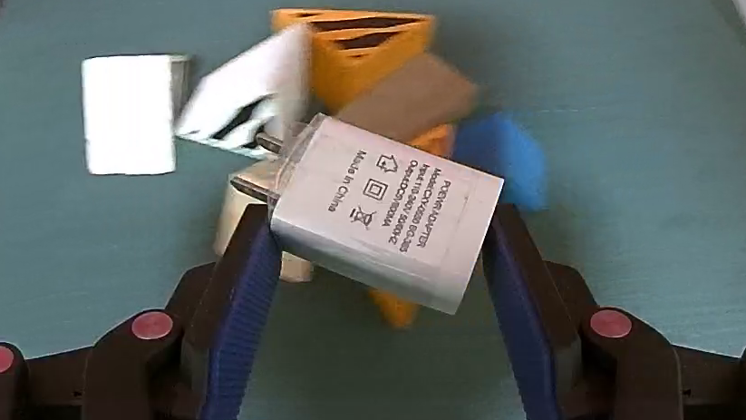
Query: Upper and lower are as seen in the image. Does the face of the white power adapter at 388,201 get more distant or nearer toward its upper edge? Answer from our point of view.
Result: more distant
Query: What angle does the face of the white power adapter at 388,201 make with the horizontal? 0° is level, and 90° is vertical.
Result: 9 deg
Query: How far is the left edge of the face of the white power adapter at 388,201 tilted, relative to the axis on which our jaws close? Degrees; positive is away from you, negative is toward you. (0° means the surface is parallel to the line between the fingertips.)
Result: -1
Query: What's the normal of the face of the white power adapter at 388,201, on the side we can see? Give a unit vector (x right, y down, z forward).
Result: (0.01, -0.37, -0.93)
